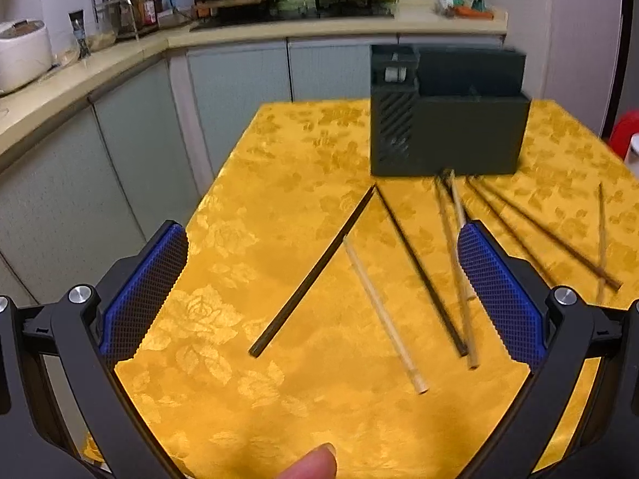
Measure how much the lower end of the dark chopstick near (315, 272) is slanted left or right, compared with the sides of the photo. 36° left.
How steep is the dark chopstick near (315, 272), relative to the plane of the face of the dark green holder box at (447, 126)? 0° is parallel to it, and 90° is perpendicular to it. 69°.
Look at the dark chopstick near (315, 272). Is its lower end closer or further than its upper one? Closer.
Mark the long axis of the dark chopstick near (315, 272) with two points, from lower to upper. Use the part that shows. (251, 355) and (375, 185)
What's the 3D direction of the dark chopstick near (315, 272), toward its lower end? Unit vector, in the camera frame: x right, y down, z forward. x=-0.48, y=0.64, z=-0.61
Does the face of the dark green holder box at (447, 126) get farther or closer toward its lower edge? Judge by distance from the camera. Farther.
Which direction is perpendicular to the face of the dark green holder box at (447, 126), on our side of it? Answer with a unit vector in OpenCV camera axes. x=-0.13, y=0.72, z=-0.68
